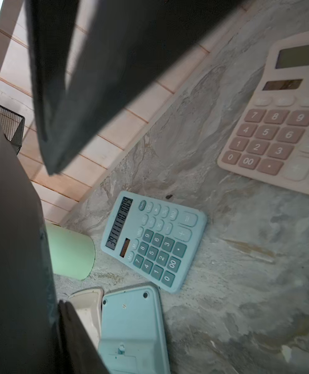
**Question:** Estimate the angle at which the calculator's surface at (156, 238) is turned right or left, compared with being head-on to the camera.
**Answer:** Left by 31°.

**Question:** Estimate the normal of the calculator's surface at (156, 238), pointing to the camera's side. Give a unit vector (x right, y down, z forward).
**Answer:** (-0.52, -0.32, -0.79)

